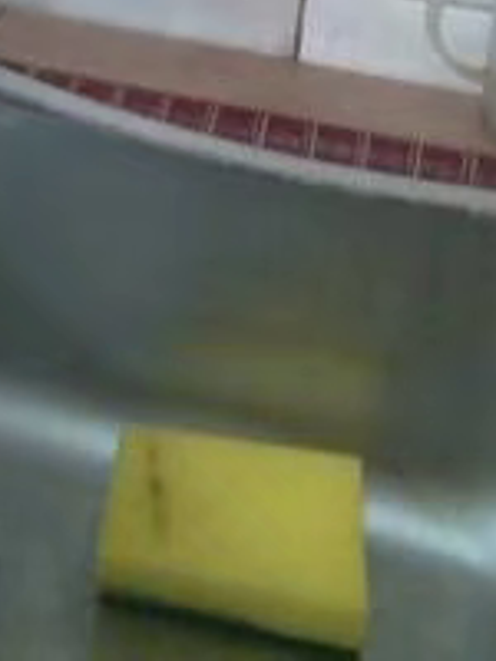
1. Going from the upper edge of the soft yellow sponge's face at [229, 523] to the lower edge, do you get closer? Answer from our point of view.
Yes.
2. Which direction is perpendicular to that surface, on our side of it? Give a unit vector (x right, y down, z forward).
(0.02, -0.69, -0.72)
